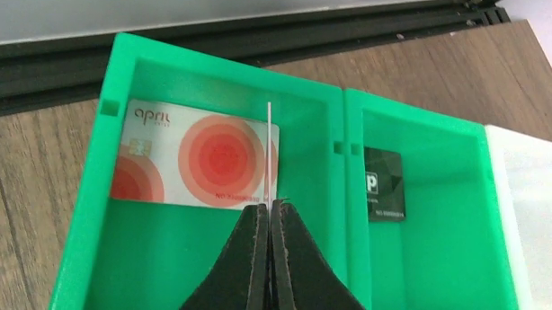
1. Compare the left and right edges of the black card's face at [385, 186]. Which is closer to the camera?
Left.
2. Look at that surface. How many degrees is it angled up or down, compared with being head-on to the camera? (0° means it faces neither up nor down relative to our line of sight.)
Up by 8°.
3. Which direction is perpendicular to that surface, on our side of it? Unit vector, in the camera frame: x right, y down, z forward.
(0.44, -0.16, -0.88)
